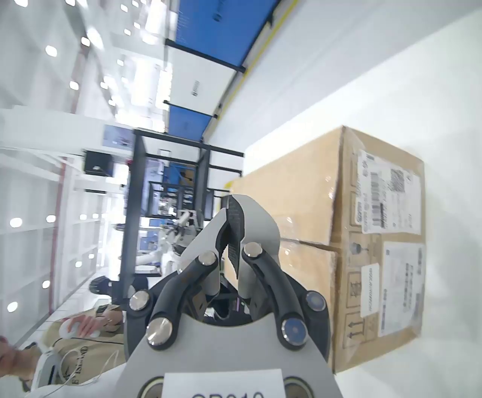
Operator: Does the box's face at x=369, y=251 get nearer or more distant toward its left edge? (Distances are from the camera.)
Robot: nearer
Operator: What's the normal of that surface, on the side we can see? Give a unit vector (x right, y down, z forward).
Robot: (0.38, -0.04, -0.92)
